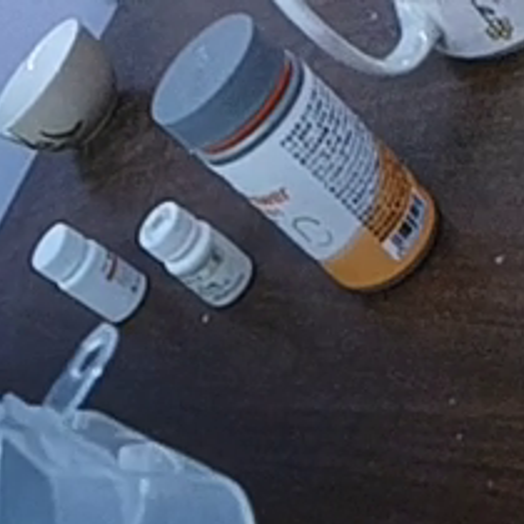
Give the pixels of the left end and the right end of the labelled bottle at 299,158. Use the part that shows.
179,53 and 411,271
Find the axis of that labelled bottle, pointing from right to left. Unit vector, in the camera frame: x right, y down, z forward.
(-0.66, -0.56, -0.50)
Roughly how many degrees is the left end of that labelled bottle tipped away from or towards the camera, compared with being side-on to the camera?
28 degrees towards the camera.
